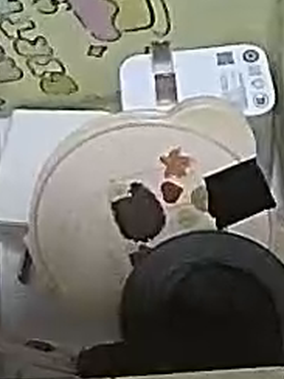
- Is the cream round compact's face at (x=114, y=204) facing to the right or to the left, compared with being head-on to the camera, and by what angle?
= 6 degrees left
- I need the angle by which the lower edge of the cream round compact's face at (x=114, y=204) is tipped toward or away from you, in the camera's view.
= 29 degrees away
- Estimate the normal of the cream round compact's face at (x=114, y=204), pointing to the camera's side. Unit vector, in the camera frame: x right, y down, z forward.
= x=-0.06, y=0.48, z=-0.88
